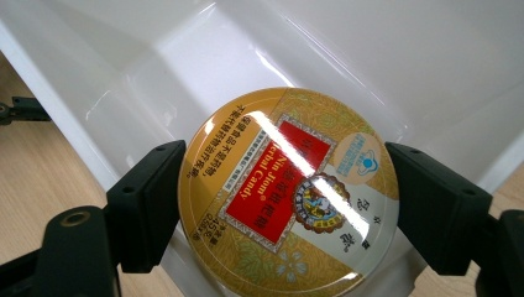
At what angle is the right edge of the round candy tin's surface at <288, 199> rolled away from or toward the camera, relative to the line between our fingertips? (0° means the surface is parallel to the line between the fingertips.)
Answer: toward by 2 deg
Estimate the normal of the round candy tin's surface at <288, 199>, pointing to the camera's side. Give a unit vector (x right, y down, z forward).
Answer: x=-0.03, y=-0.25, z=-0.97
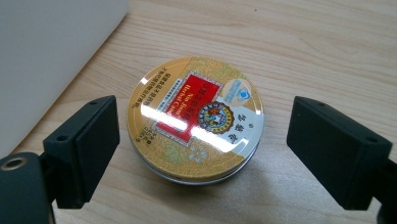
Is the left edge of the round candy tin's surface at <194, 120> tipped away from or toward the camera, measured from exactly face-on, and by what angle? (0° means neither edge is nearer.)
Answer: toward by 1 deg
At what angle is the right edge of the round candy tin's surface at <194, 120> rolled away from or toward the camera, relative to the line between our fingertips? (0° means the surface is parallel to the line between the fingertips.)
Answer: toward by 2 deg
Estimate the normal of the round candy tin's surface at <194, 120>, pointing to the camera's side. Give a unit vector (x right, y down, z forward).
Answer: x=0.03, y=-0.47, z=-0.88
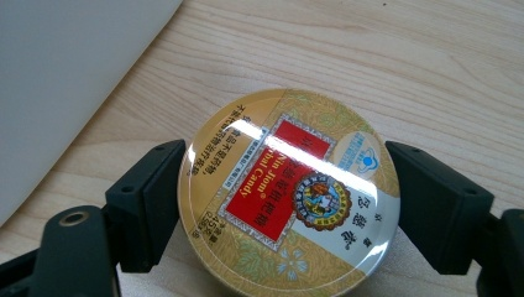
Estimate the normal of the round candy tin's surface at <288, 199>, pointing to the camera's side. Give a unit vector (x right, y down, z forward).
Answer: x=0.03, y=-0.39, z=-0.92
